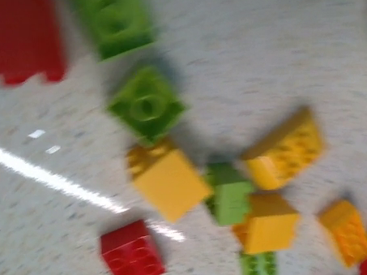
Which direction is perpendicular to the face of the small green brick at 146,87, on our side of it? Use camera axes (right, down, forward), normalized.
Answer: (0.23, 0.28, -0.93)
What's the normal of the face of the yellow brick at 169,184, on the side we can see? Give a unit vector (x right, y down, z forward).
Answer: (0.22, 0.31, -0.93)
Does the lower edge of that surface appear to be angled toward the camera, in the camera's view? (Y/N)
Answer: N
